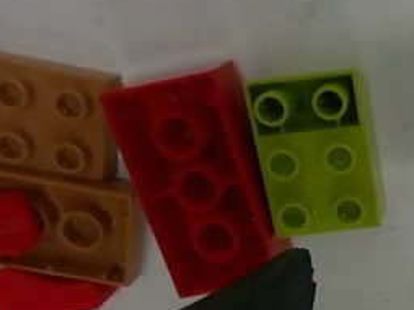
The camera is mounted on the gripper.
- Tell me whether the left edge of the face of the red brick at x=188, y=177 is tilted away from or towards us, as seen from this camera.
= away from us
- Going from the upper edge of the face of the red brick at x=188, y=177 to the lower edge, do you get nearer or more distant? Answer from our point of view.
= more distant
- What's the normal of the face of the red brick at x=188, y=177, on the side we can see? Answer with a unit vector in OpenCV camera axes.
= x=-0.28, y=0.30, z=-0.91
